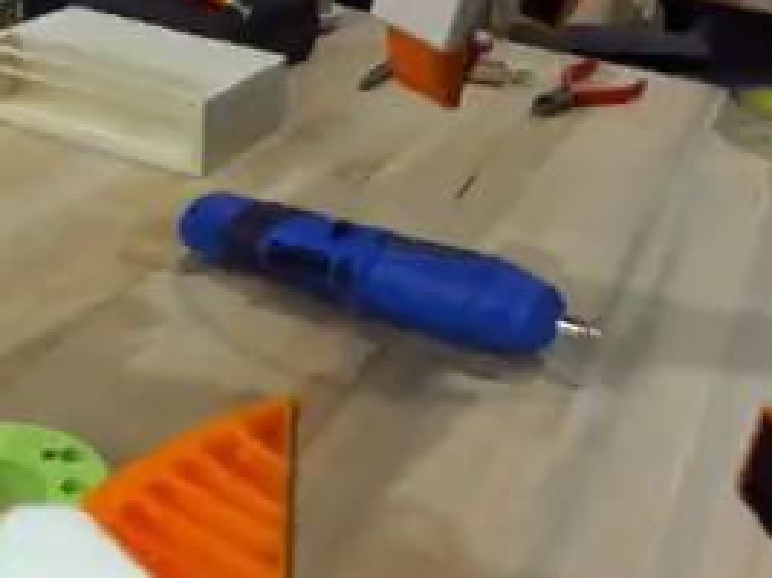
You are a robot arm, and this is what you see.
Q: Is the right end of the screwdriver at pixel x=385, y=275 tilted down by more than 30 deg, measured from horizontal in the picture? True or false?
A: false
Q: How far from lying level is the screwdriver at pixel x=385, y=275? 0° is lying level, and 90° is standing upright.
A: 2 deg
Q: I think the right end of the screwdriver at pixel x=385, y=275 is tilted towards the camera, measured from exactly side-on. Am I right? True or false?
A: true
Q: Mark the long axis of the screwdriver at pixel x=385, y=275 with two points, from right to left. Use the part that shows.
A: x=596, y=337 and x=181, y=214
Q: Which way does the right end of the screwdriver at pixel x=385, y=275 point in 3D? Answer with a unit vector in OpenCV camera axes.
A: (0.90, 0.28, -0.33)
